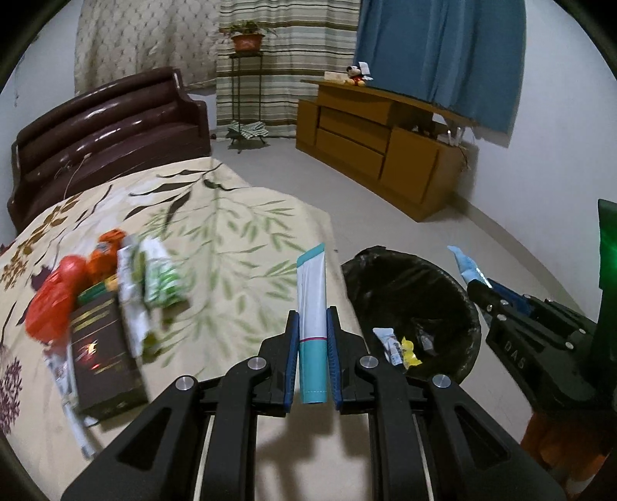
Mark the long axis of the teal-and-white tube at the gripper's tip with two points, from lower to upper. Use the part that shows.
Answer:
x=316, y=403 and x=308, y=243
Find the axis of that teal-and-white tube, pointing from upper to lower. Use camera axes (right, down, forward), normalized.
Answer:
x=0.03, y=0.73, z=-0.68
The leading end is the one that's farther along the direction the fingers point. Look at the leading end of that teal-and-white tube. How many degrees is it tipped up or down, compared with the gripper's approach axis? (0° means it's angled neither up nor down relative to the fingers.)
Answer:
Up by 34°.
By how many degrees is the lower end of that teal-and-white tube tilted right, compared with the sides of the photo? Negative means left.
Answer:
3
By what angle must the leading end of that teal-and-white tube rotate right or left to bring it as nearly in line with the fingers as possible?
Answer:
Turn it right by 3°.
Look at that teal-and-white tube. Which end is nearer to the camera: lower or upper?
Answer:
The lower end.
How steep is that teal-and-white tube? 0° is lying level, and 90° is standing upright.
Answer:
3°.
